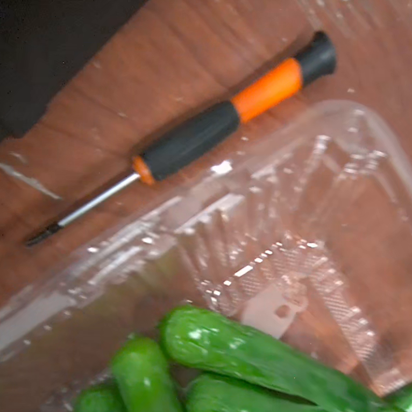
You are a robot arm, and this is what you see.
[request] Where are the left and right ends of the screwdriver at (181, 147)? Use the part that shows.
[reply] (26, 247) and (334, 49)
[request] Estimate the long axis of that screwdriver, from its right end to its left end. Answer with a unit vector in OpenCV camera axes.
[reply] x=-0.85, y=0.52, z=-0.03
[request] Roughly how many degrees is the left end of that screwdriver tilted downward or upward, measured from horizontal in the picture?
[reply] Downward by 33°
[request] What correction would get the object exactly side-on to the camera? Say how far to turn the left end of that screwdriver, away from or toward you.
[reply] Turn it away from me by 3°
